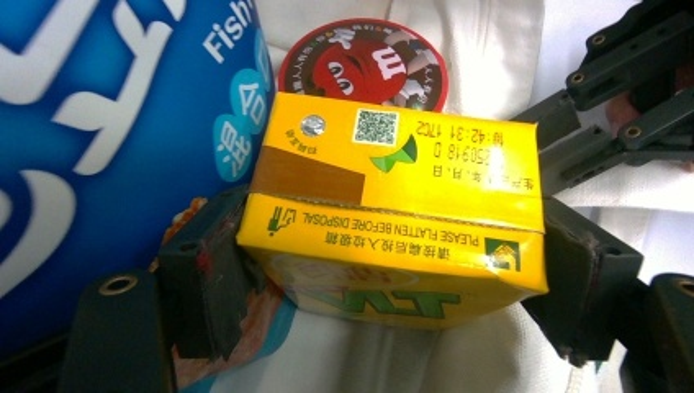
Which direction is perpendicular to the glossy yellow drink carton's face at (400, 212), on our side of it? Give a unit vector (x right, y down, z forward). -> x=-0.01, y=-0.34, z=-0.94
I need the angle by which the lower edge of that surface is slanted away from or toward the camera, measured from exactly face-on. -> 17° toward
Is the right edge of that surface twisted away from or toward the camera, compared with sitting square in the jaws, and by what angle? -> 0°
